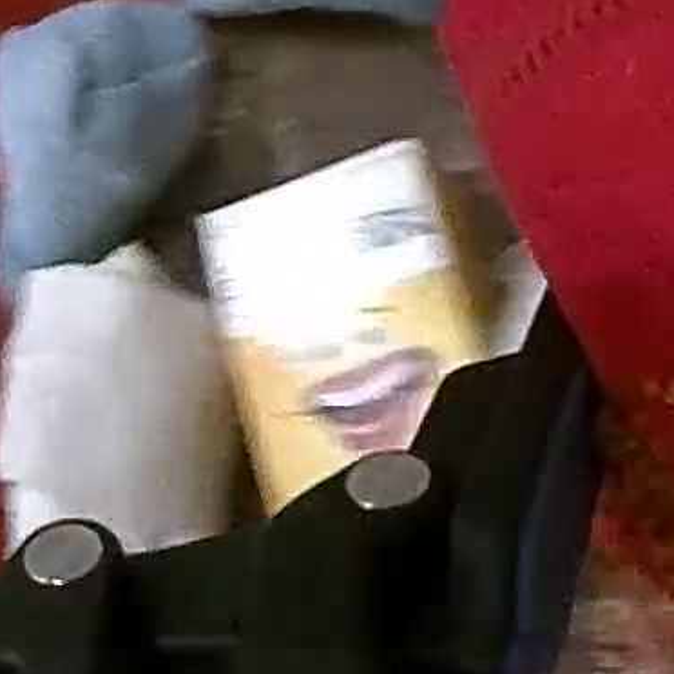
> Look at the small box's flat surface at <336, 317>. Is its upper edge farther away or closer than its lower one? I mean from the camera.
Farther away
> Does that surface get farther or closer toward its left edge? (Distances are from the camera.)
Farther
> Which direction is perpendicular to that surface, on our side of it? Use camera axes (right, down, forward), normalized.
(-0.44, -0.12, -0.89)
